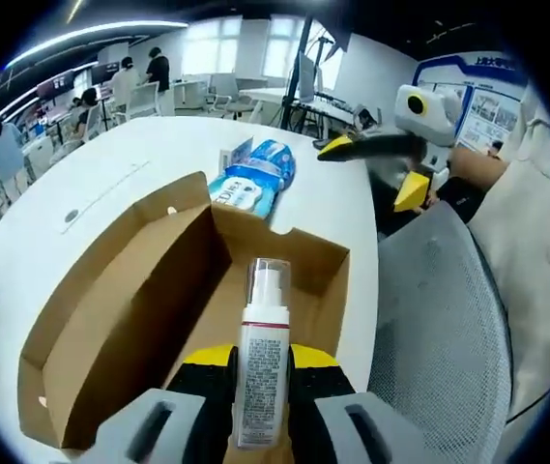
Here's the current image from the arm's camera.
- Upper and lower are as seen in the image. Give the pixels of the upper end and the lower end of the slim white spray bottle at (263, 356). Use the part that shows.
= (270, 259) and (254, 450)
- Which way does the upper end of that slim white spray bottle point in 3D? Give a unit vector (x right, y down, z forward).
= (0.05, -0.83, 0.56)
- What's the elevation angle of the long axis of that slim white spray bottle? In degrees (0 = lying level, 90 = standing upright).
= 11 degrees
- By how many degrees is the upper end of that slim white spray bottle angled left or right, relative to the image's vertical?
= 5 degrees right
